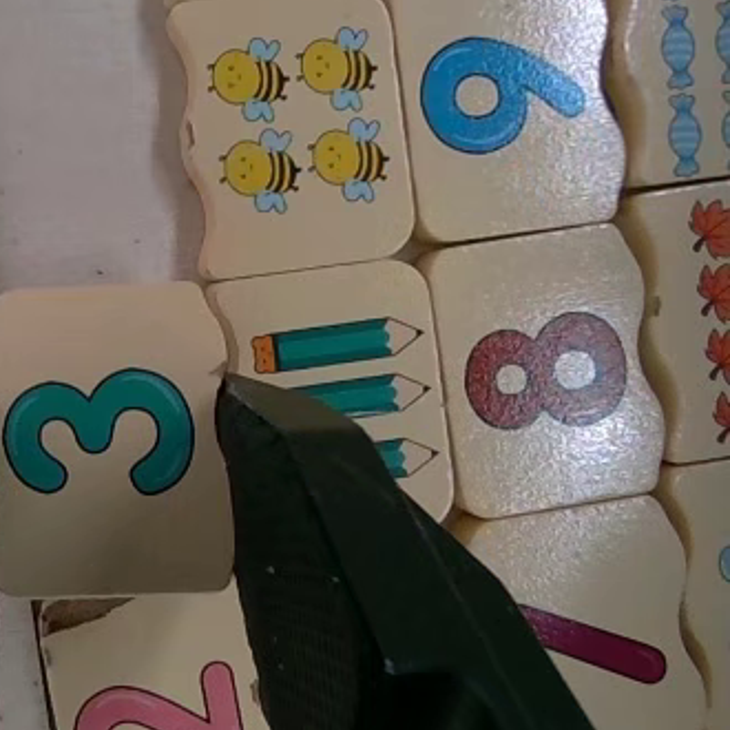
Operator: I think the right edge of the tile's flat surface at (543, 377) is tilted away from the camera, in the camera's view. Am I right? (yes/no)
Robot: yes
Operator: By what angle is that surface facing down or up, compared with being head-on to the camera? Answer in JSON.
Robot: {"direction": "down", "degrees": 5}
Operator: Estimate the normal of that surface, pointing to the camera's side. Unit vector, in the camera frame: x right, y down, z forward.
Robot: x=0.39, y=0.06, z=-0.92
